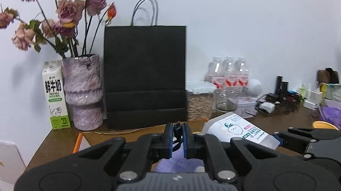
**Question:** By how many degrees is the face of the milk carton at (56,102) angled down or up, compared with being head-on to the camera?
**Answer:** 17° down.

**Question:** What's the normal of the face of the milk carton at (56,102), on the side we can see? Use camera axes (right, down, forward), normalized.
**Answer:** x=0.47, y=0.25, z=-0.85

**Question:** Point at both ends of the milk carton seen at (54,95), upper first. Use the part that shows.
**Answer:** (50,61) and (62,129)

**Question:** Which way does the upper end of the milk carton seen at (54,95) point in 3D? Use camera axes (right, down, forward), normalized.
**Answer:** x=-0.02, y=-0.96, z=-0.27

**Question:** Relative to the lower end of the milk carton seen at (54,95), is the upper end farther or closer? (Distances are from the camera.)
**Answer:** Closer.

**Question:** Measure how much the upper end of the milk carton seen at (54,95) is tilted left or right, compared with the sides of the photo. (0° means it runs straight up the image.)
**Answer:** 10° left.

